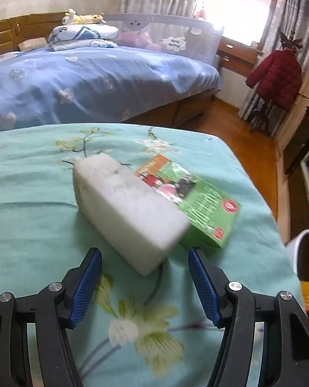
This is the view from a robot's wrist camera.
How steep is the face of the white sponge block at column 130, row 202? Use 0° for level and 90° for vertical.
2 degrees
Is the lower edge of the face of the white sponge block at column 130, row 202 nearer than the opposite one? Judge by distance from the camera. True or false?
True
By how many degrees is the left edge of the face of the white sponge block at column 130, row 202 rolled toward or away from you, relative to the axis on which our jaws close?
8 degrees toward
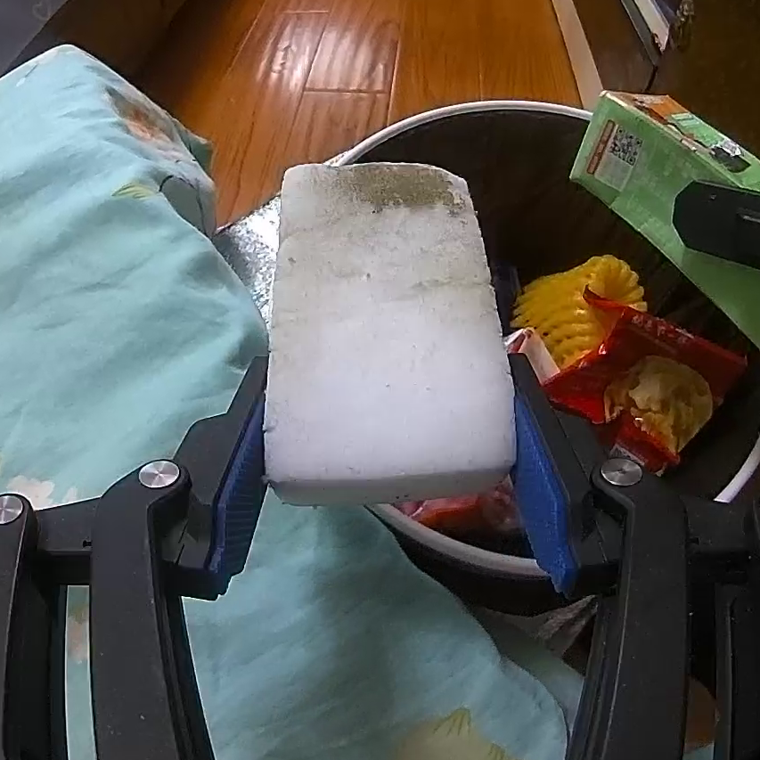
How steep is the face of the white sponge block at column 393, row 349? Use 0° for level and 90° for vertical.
5 degrees
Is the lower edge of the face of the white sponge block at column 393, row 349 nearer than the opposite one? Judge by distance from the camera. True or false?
True
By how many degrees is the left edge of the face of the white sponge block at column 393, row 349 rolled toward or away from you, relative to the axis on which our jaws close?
3 degrees toward
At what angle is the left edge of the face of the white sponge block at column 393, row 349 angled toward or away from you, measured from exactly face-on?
4 degrees toward
